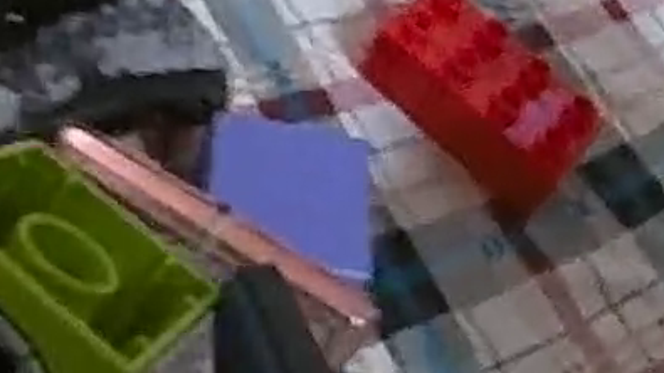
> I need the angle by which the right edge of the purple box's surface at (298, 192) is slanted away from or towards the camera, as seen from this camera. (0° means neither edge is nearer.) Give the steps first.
Normal (right, down, forward): x=0.35, y=-0.53, z=-0.78
Result: away by 22°
